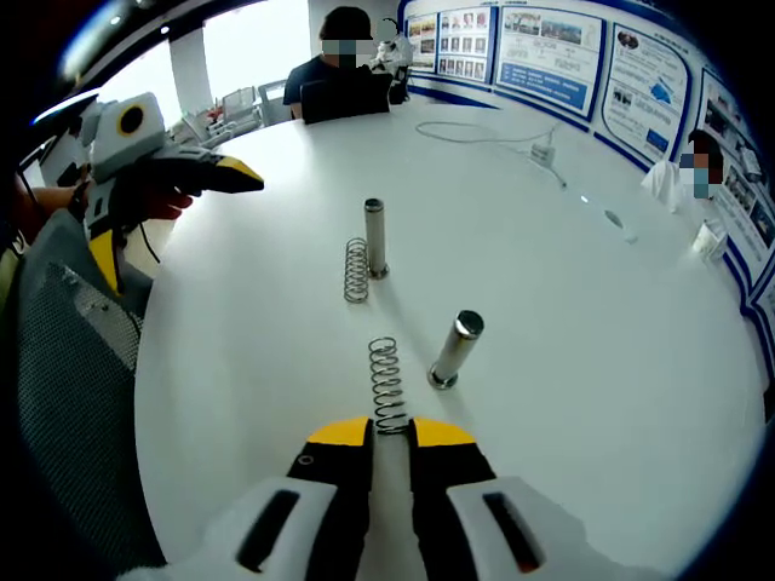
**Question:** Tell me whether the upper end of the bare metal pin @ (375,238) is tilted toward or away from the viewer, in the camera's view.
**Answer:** Toward the viewer

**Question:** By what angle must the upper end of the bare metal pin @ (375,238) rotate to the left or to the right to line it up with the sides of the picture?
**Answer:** Turn it 3 degrees to the right

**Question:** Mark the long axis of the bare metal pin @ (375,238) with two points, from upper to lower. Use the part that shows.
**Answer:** (373,198) and (378,279)

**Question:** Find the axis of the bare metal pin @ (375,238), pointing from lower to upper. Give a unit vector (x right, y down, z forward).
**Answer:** [-0.01, -0.63, -0.78]

